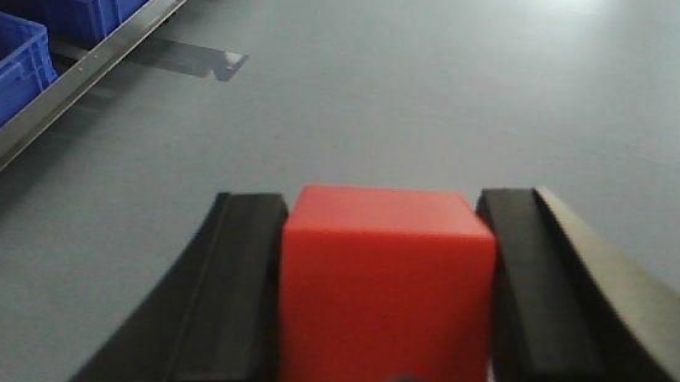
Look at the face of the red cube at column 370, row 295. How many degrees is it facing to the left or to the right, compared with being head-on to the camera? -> Left by 1 degree.
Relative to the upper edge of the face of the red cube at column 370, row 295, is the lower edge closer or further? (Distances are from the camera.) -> Further.
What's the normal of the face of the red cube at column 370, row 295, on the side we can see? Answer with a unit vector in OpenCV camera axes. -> (-0.07, 0.36, -0.93)
